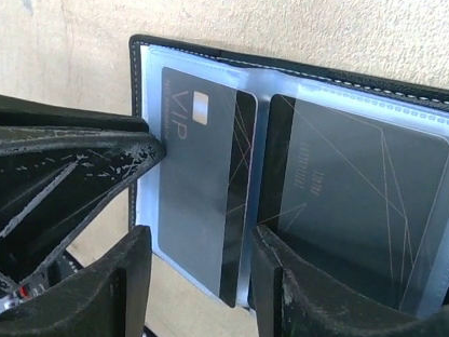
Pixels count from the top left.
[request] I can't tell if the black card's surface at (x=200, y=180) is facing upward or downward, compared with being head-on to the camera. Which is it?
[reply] Downward.
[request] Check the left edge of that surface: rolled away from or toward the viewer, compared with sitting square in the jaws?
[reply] Away from the viewer.
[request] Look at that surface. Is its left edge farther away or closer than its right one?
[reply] Farther away.
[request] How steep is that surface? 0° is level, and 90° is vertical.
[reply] 2 degrees.
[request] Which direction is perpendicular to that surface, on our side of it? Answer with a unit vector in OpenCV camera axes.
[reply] (-0.72, 0.22, -0.66)
